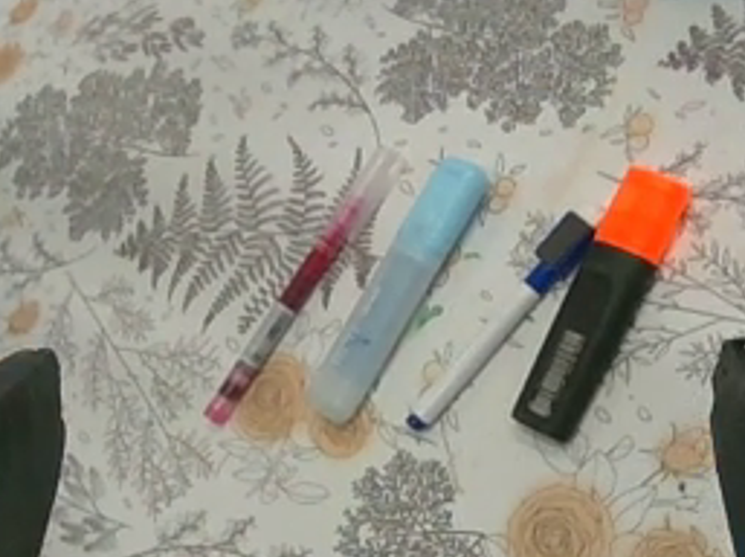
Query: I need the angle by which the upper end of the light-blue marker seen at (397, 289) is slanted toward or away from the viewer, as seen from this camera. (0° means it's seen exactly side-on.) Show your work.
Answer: Ends: upper (470, 161); lower (324, 418)
Axis, lower to upper (right, down, forward): (0.49, -0.87, -0.01)
Result: 1 deg toward the viewer
